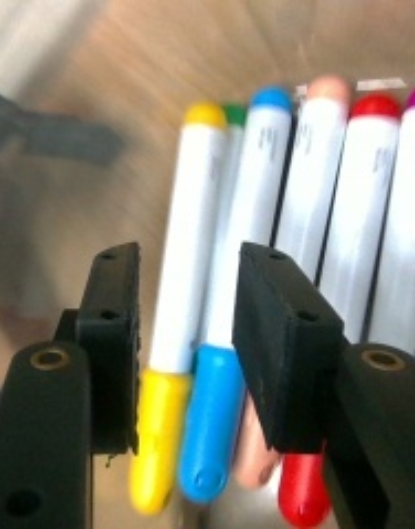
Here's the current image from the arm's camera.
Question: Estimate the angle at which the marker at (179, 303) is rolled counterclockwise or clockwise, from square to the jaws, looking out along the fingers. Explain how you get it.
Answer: Ends: upper (210, 104); lower (145, 513)
Axis, lower to upper (right, down, forward): x=0.15, y=-0.99, z=0.06
Fingers: x=-0.14, y=-0.31, z=0.94
Result: Clockwise by 10 degrees.

